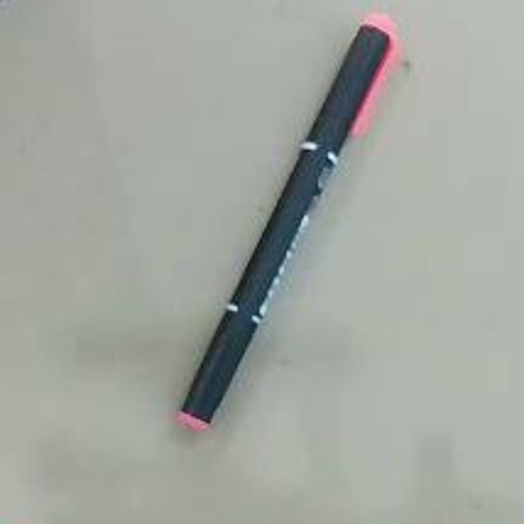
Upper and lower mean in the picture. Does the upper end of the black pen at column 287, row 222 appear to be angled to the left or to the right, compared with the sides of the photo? to the right
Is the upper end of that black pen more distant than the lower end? yes
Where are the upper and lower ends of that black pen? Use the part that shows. column 389, row 20 and column 189, row 426
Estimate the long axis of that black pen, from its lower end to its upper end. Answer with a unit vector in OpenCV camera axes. [0.43, -0.88, 0.19]
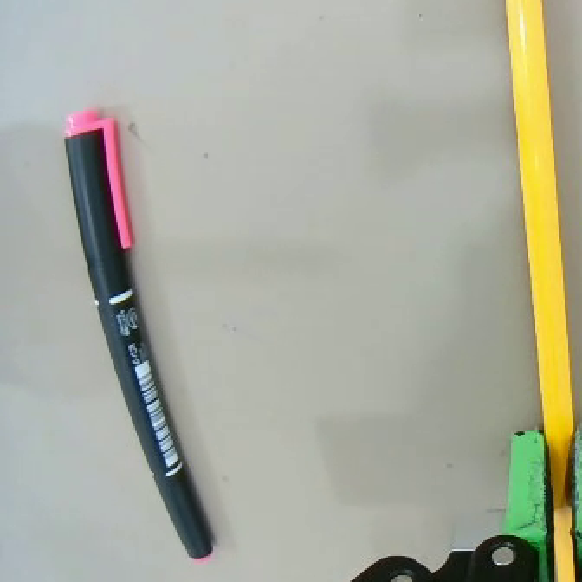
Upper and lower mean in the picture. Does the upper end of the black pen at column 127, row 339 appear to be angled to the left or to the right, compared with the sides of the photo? to the left
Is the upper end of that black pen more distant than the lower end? no
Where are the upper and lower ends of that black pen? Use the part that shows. column 84, row 111 and column 205, row 558
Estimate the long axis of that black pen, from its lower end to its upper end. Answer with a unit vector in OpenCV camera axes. [-0.18, -0.95, -0.26]
